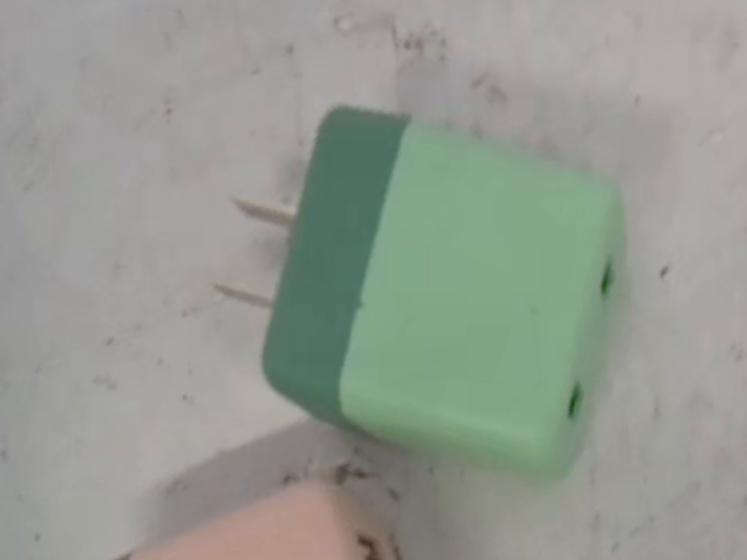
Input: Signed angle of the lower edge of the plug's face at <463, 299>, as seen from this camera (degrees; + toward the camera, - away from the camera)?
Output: 17
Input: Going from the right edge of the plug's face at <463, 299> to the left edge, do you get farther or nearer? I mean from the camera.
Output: Farther
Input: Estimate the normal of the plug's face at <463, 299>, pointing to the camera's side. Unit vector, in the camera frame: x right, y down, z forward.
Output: (-0.28, -0.29, -0.92)
